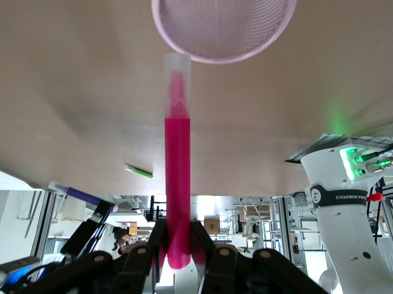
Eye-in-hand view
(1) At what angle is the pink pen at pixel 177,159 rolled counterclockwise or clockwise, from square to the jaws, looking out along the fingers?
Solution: Clockwise by 1°.
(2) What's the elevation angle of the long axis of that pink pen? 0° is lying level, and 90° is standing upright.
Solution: 64°.
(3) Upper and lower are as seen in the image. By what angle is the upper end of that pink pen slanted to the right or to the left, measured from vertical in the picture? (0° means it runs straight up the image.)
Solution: 0°.
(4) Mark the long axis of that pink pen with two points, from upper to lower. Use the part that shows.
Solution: 177,53 and 177,269
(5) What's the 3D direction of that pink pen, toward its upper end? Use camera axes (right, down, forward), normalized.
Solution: x=0.01, y=-1.00, z=-0.06
